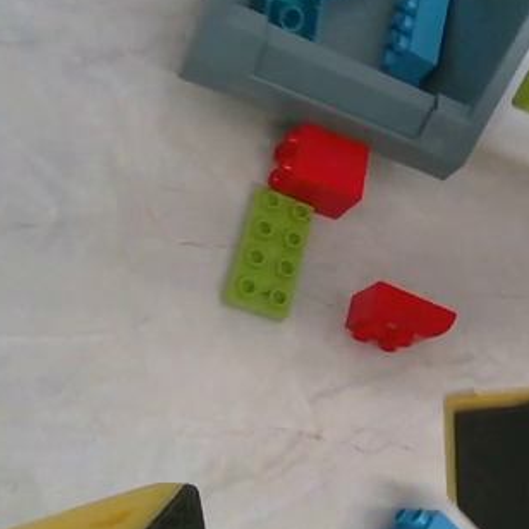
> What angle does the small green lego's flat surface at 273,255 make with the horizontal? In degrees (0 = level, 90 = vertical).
1°
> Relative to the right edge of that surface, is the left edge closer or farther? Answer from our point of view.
closer
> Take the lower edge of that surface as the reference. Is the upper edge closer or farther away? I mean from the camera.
farther away
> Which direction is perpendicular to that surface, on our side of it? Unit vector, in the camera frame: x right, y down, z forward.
(0.33, -0.29, -0.90)
